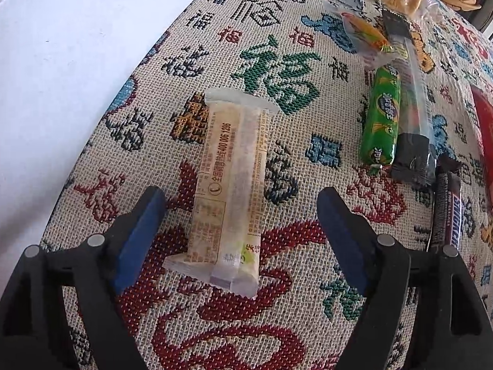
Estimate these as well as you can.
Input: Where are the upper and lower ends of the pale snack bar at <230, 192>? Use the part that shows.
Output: <244, 89> and <216, 294>
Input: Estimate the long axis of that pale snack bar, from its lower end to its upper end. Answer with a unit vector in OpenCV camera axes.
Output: x=0.11, y=-0.94, z=0.32
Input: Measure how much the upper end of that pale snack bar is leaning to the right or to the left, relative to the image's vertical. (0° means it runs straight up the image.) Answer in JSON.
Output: {"direction": "right", "degrees": 8}
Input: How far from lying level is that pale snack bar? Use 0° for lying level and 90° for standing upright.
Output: 1°
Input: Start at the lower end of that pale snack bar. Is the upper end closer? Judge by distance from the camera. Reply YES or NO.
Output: NO
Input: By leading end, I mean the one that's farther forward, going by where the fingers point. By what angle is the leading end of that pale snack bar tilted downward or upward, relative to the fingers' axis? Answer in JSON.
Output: {"direction": "up", "degrees": 43}
